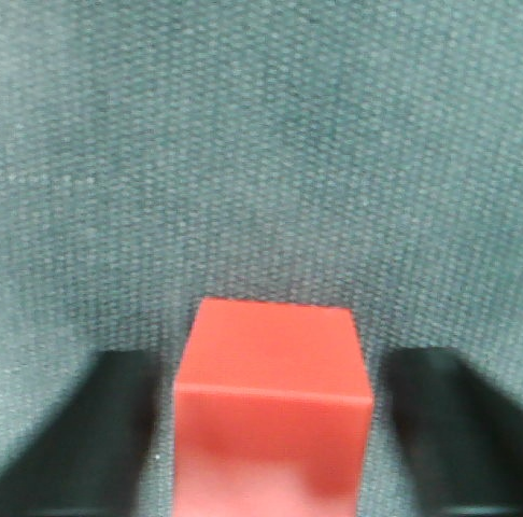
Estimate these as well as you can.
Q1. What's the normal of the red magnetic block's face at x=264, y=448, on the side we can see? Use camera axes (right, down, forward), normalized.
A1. x=-0.05, y=0.35, z=-0.94

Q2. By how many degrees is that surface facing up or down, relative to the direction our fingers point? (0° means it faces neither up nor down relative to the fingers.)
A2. up by 3 degrees

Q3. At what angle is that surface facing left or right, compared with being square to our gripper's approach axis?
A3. left by 3 degrees

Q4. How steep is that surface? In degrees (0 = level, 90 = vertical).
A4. 1 degree

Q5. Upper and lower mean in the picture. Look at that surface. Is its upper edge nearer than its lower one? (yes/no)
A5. yes

